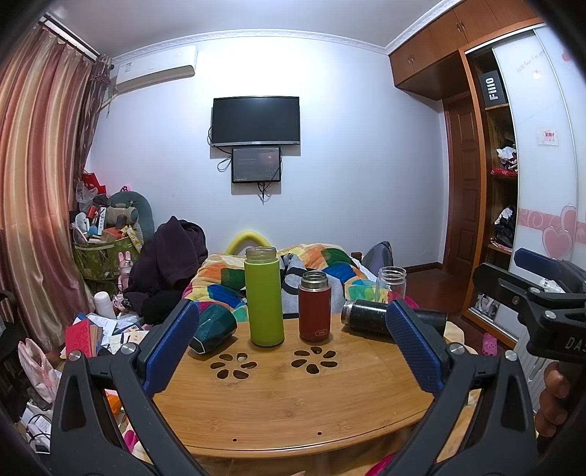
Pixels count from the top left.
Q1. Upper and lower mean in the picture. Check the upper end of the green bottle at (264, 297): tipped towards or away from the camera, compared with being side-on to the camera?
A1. towards

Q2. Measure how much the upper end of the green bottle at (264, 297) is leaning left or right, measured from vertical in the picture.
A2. left by 3 degrees

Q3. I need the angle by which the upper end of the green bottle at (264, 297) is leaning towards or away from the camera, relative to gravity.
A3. away by 1 degree

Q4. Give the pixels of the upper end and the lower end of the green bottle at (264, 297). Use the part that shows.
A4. (262, 246) and (267, 346)

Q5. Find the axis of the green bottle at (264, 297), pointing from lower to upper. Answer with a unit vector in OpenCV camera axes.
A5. (-0.01, -0.99, -0.12)

